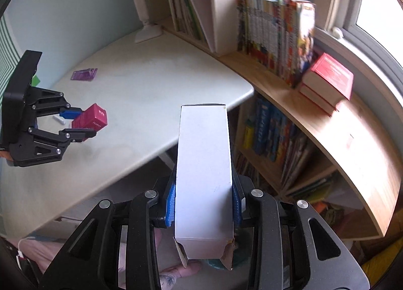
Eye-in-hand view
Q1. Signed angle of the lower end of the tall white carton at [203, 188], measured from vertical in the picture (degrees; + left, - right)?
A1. -1

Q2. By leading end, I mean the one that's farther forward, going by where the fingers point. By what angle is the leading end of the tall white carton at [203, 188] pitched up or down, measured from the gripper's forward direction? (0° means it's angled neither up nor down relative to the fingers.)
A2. Up by 45°

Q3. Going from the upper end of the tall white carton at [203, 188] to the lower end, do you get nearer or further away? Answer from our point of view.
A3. Nearer

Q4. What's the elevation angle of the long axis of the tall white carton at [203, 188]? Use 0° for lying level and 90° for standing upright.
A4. 2°

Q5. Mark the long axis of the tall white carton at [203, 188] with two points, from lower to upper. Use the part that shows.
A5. [204, 270] and [202, 104]

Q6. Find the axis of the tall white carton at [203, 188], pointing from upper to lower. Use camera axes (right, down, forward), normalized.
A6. x=0.01, y=0.92, z=-0.40

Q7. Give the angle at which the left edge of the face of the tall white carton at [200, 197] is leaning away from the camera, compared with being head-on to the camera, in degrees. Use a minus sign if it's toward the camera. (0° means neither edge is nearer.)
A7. 2

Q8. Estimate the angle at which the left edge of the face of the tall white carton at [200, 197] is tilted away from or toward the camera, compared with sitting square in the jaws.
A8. Away by 1°

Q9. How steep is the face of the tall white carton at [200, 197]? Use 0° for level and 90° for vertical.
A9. 4°

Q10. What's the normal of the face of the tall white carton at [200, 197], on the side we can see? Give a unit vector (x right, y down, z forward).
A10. x=-0.03, y=-0.46, z=-0.89

